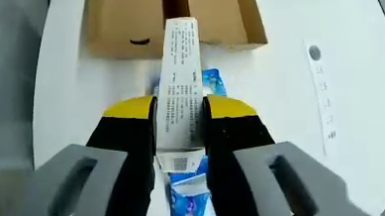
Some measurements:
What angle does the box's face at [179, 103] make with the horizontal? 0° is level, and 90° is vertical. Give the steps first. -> Normal (right, down, forward): (0.02, -0.44, -0.90)
Up: (0.22, -0.08, -0.97)
Result: 24 deg.
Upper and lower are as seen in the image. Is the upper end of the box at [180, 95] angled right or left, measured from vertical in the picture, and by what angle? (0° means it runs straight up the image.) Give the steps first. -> Ends: upper [183, 17]; lower [176, 172]
Result: 2 deg right.
